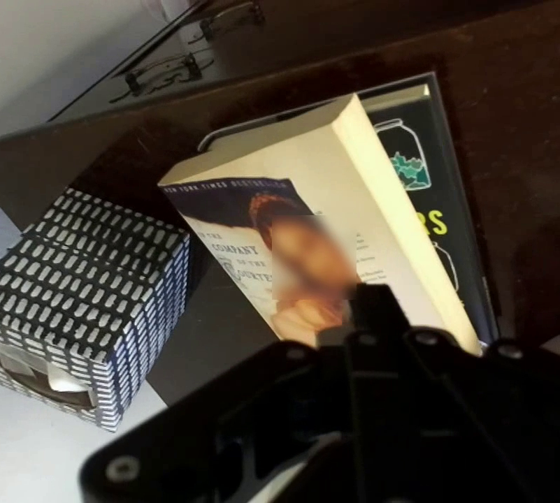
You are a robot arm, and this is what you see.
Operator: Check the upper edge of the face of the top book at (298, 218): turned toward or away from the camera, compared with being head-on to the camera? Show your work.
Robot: Normal (right, down, forward): x=-0.40, y=0.62, z=-0.68
Result: Toward
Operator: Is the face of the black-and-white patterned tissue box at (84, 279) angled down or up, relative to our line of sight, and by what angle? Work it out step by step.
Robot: Normal (right, down, forward): x=0.16, y=-0.64, z=-0.75
Result: 37° up
